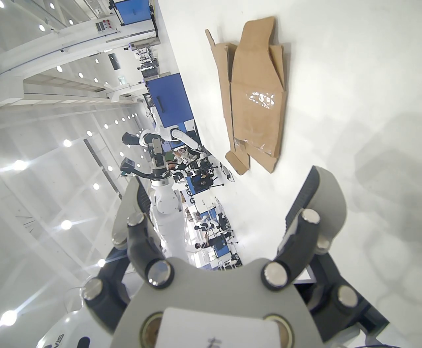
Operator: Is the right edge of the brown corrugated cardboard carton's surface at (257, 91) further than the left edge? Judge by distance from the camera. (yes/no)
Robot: No
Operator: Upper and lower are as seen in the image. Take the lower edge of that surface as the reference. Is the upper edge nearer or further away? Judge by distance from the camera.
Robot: Nearer
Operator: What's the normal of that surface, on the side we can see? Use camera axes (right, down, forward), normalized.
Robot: x=-0.89, y=0.36, z=-0.28
